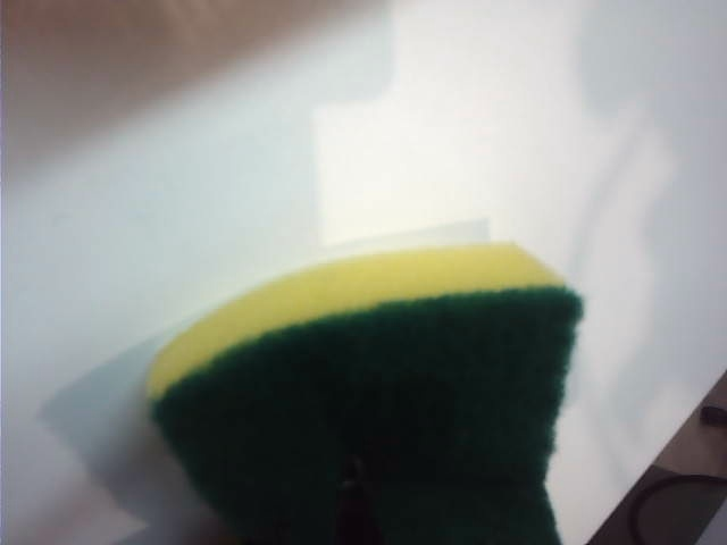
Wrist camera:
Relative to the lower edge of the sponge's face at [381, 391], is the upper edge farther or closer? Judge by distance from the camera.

closer

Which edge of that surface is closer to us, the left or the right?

left

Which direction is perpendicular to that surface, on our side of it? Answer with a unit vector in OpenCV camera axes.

[0.42, 0.13, -0.90]

